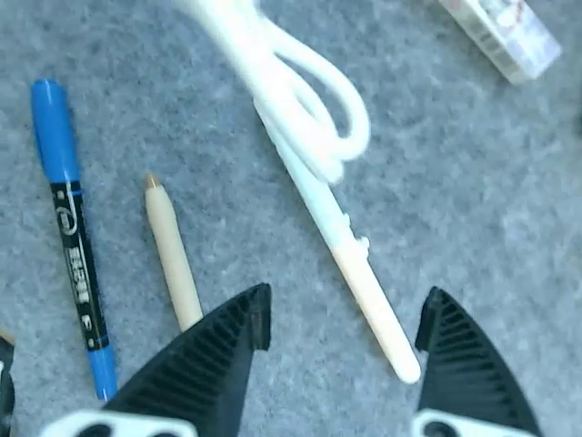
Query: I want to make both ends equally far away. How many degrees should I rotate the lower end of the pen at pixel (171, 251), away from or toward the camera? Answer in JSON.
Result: {"turn": "toward", "degrees": 10}
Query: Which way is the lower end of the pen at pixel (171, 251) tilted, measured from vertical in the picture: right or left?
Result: Right.
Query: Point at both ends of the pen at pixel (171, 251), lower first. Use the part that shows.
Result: (194, 327) and (148, 174)
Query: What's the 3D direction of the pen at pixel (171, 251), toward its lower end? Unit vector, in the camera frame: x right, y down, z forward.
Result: [0.23, 0.96, 0.17]
